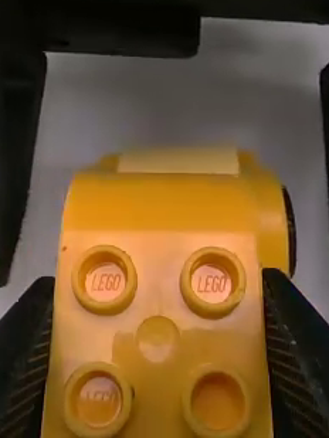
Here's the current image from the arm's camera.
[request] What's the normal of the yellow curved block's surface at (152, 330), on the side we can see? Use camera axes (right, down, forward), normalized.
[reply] x=0.03, y=-0.28, z=-0.96
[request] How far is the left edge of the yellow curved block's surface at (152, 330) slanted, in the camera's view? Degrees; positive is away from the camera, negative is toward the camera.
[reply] 0
